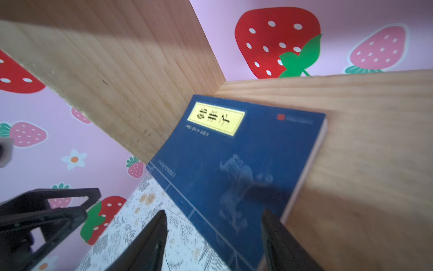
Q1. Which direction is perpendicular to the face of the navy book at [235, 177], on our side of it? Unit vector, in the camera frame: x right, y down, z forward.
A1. [-0.49, -0.58, -0.65]

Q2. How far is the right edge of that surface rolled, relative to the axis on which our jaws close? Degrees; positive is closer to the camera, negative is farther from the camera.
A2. 30

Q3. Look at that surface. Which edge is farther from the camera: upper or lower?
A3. the upper edge

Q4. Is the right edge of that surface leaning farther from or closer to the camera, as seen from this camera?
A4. closer to the camera

